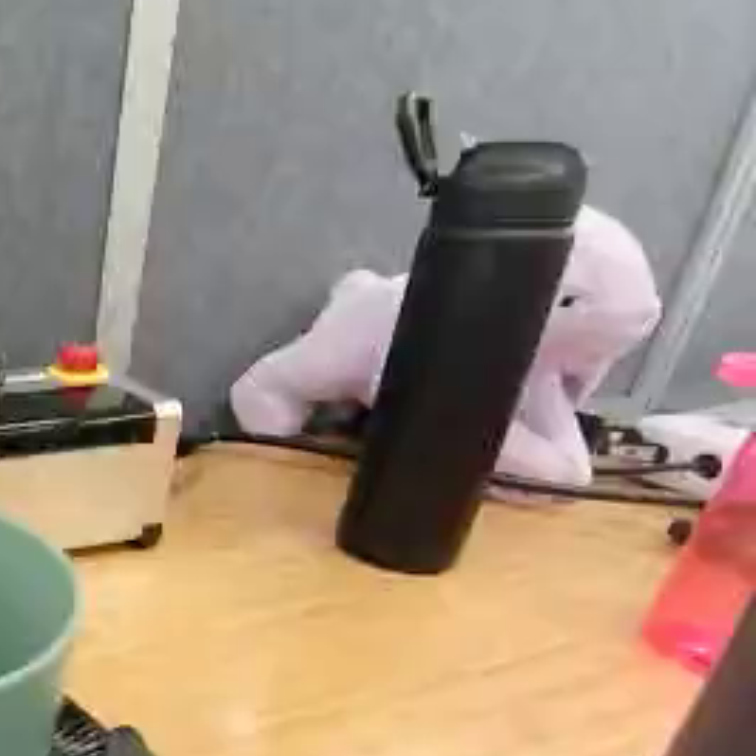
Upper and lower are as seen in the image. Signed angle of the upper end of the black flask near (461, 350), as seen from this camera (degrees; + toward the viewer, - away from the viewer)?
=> 9
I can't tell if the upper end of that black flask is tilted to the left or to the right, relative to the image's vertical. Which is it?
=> right
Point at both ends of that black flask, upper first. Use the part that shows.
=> (536, 84) and (392, 569)
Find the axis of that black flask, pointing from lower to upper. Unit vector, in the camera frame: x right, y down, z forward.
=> x=0.16, y=-0.97, z=-0.19
